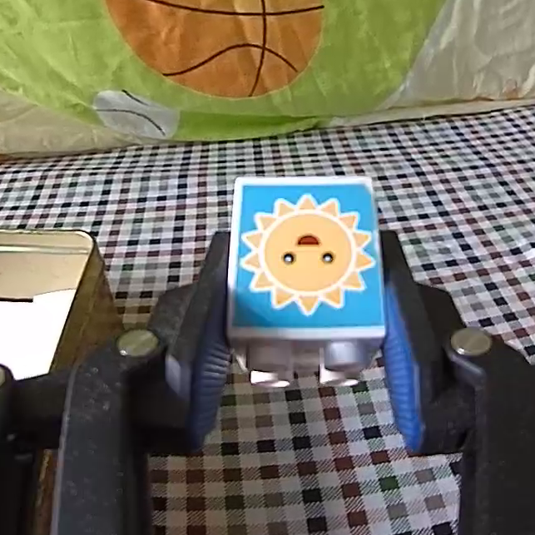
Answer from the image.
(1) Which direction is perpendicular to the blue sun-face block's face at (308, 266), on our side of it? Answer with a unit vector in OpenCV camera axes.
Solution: [-0.04, -0.38, -0.92]
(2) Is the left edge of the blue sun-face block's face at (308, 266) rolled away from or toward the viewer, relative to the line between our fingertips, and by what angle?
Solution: 0°
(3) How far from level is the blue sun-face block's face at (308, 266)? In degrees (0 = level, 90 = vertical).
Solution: 28°
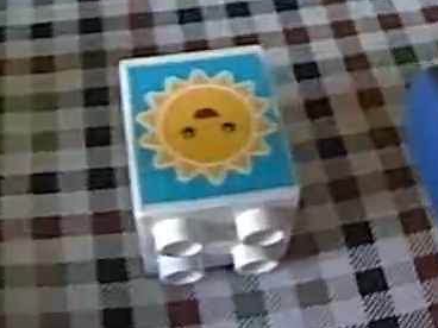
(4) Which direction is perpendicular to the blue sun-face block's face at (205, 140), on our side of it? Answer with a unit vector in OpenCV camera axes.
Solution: [0.01, -0.48, -0.88]
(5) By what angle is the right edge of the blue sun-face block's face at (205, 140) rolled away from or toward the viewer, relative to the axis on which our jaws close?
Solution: 2° toward
